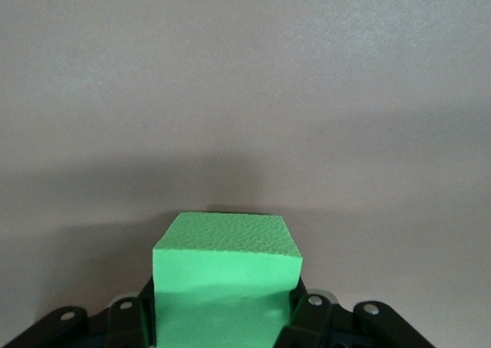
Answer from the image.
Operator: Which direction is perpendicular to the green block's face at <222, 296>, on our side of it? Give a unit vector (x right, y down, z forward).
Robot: (0.02, 0.20, -0.98)
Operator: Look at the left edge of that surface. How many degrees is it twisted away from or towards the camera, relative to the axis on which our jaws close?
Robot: Towards by 1 degree.
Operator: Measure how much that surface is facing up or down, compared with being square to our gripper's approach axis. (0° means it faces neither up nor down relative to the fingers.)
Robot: Down by 3 degrees.
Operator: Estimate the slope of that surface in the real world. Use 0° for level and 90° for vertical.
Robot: 5 degrees.
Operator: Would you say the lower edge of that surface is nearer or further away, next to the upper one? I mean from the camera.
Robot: Further away.
